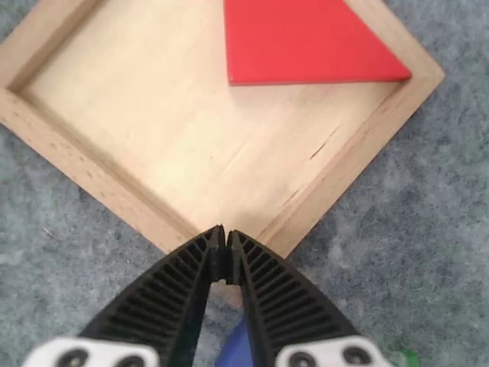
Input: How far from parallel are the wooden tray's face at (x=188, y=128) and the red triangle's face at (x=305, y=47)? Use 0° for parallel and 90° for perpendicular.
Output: 1 deg
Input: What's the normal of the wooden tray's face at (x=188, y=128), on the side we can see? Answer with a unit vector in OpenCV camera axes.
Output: x=0.10, y=0.11, z=-0.99
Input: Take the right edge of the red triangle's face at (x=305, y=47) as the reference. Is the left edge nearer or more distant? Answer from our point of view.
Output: nearer
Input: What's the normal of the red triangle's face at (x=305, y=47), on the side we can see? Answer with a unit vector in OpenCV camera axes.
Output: x=0.09, y=0.11, z=-0.99
